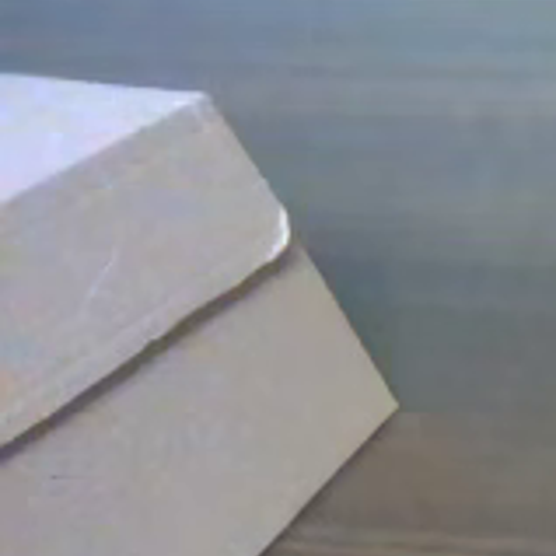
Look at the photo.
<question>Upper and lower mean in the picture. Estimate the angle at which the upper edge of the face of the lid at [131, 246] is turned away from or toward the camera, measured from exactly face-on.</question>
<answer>2° toward the camera</answer>
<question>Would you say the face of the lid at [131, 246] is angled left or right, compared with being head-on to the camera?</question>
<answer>right</answer>
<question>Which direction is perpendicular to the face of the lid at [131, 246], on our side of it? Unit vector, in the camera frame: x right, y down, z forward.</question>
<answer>(0.69, 0.05, -0.72)</answer>
